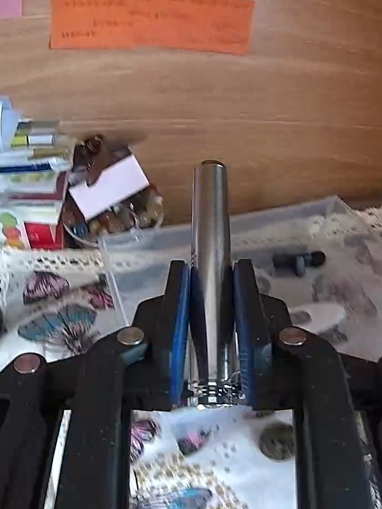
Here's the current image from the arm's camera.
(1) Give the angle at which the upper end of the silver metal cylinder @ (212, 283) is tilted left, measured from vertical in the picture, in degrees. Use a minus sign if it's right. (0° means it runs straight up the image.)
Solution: 1
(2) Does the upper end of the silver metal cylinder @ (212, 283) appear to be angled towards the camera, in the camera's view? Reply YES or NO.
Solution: NO
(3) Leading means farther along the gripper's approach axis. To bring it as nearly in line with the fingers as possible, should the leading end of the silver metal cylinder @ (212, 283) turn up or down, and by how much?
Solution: turn it 30° down
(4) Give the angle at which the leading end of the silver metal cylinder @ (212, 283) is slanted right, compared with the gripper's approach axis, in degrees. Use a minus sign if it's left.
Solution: -1
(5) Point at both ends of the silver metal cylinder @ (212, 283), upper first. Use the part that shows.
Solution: (210, 160) and (214, 405)
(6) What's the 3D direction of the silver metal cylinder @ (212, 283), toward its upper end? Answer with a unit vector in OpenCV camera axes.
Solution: (0.02, -0.83, 0.55)
